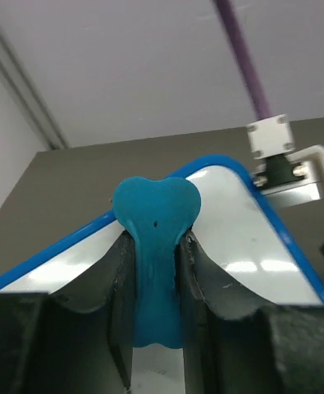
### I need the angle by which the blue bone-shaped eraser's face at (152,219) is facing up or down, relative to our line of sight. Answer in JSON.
{"direction": "up", "degrees": 8}

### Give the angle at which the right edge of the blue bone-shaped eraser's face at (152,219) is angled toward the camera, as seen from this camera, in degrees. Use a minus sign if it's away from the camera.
5

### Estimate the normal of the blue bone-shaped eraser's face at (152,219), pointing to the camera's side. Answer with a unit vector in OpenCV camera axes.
x=-0.06, y=-0.20, z=-0.98

